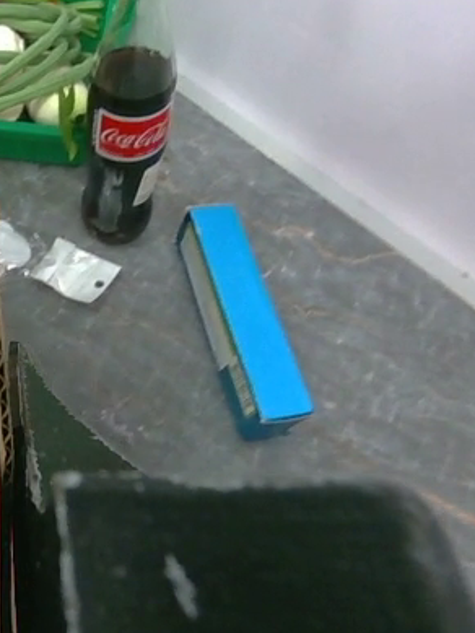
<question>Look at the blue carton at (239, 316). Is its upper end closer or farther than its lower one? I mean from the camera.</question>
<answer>Farther.</answer>
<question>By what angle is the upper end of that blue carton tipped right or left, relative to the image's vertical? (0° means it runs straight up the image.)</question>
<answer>Left by 21 degrees.</answer>
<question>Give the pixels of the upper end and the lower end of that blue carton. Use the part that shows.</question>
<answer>(196, 206) and (283, 433)</answer>
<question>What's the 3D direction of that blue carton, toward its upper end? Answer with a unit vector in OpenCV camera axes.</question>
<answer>(-0.31, -0.89, 0.34)</answer>
